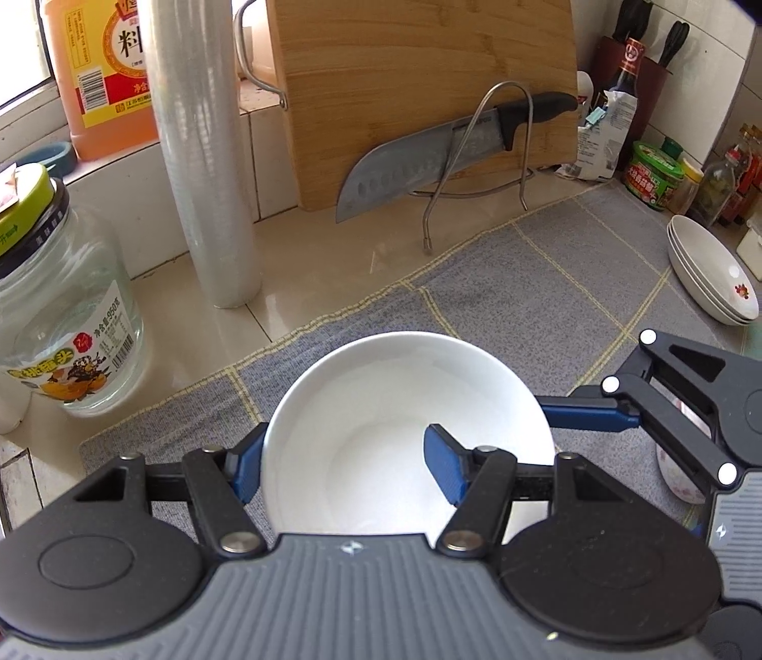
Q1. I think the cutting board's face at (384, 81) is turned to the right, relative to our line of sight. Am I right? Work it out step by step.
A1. Normal (right, down, forward): x=0.54, y=0.45, z=-0.71
Result: Yes.

